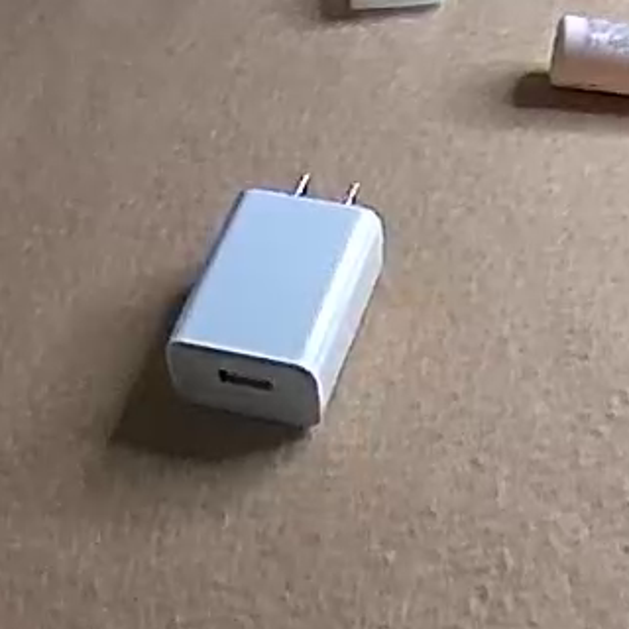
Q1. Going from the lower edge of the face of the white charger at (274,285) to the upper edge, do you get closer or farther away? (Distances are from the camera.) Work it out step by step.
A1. Normal (right, down, forward): [-0.06, -0.63, -0.77]
Result: farther away

